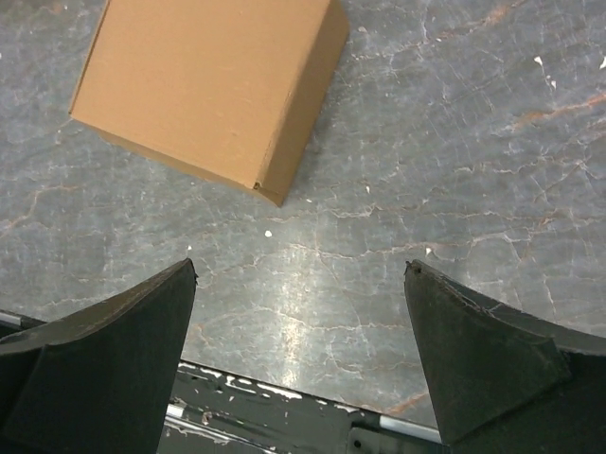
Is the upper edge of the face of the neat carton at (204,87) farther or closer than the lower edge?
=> Farther
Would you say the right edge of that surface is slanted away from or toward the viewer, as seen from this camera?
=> Toward
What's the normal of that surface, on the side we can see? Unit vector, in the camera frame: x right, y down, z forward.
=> (-0.33, -0.07, -0.94)
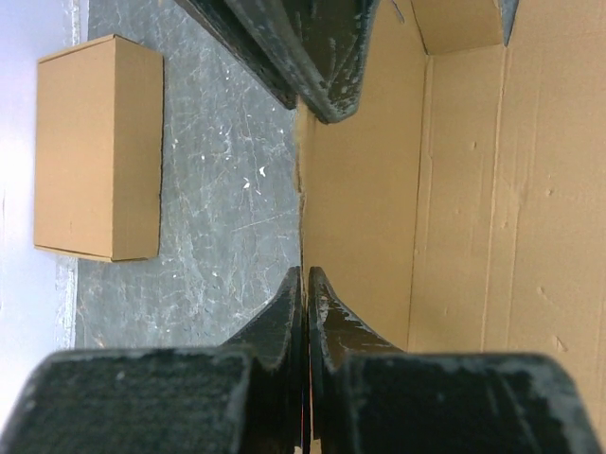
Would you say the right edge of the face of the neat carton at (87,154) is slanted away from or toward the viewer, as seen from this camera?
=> Toward
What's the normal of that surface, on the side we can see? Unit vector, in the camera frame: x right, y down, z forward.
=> (-0.50, 0.02, -0.86)
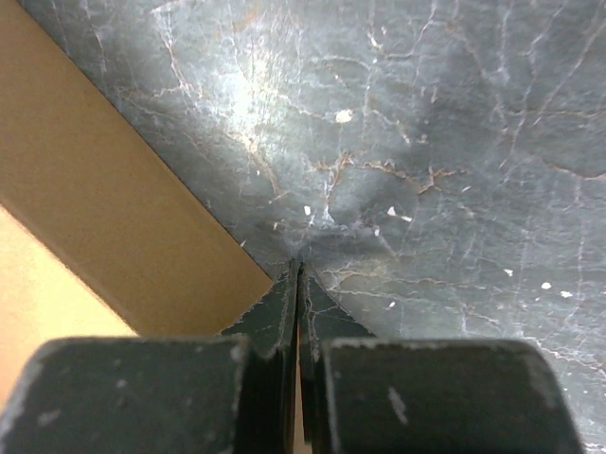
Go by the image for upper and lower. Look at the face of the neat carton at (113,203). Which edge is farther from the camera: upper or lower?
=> Upper
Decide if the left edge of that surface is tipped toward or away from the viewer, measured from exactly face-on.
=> Toward
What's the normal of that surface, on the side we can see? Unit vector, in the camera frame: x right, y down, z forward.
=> (0.75, -0.45, -0.48)
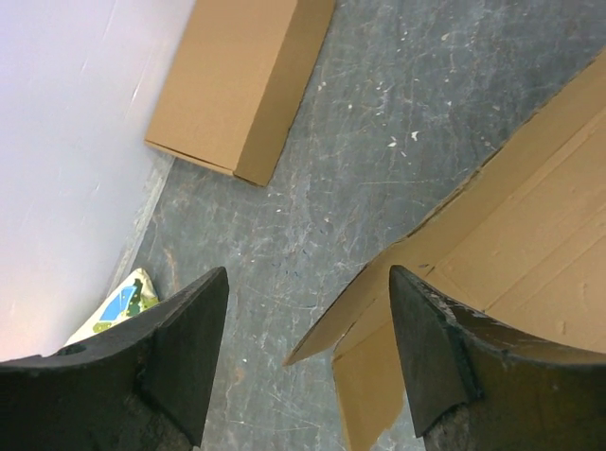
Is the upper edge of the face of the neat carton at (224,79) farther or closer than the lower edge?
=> Farther
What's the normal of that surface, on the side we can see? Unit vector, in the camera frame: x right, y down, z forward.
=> (-0.49, -0.15, -0.86)
